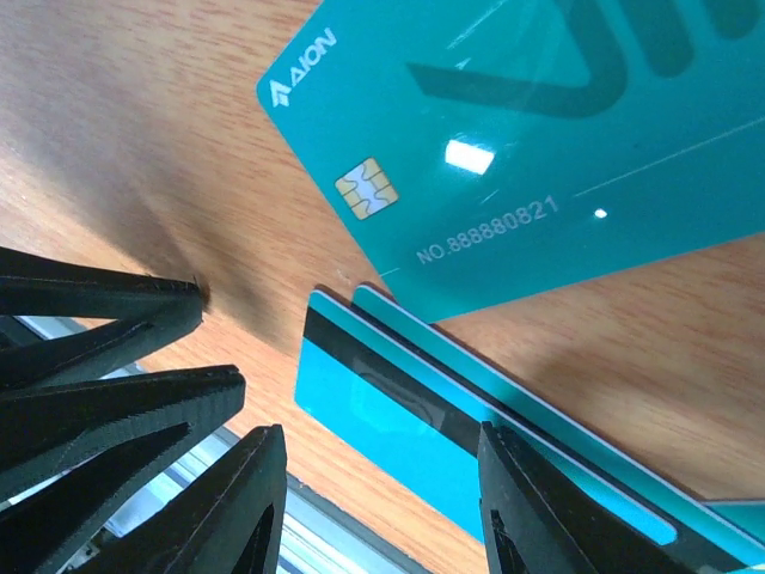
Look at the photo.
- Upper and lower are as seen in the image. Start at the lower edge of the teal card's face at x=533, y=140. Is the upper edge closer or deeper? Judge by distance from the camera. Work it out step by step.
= Normal (right, down, forward): x=-0.52, y=0.54, z=-0.66
Result: closer
